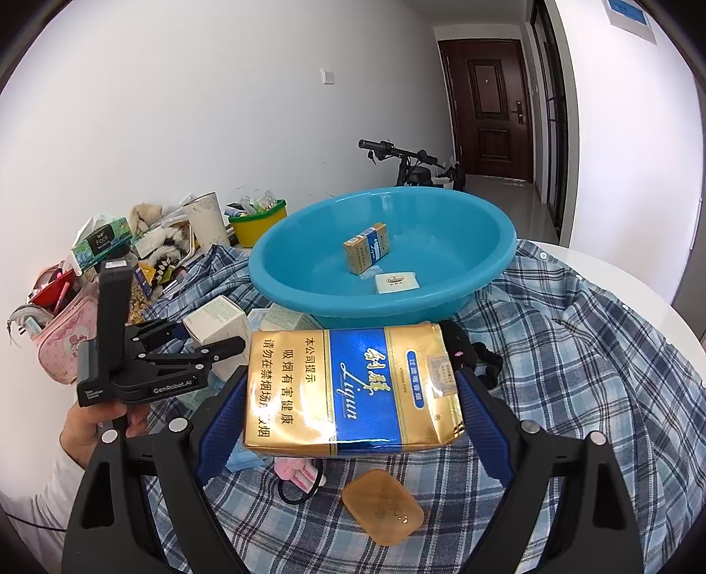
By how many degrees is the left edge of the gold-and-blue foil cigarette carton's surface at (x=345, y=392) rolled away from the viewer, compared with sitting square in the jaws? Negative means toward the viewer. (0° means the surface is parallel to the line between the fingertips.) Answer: -4
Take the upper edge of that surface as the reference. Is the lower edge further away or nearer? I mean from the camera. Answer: nearer
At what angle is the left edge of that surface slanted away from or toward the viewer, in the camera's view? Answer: 3 degrees toward
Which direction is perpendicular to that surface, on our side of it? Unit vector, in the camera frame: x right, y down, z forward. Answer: [0.08, -0.63, -0.77]
